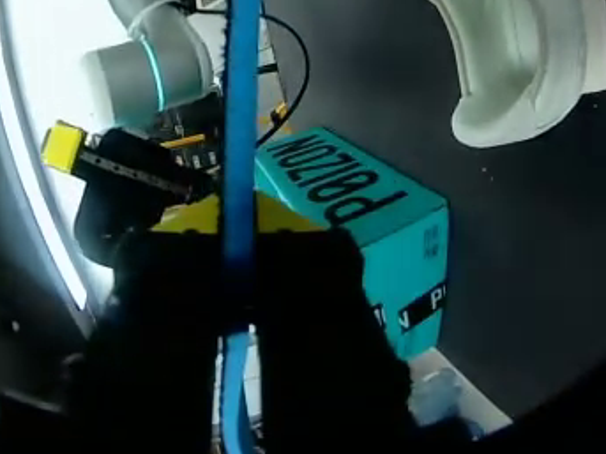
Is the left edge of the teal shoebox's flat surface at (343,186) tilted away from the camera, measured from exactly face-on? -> yes
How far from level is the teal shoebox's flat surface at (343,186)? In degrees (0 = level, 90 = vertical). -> 89°
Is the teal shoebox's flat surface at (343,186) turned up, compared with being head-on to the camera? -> yes
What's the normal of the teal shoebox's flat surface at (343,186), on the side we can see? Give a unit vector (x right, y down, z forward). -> x=-0.17, y=-0.81, z=-0.56
